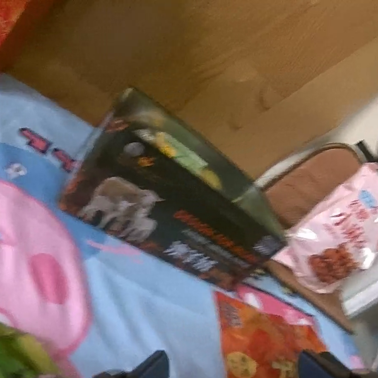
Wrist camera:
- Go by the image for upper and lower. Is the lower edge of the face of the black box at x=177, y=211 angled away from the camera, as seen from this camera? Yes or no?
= Yes.
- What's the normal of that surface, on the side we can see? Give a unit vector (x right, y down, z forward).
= [0.14, 0.51, -0.85]
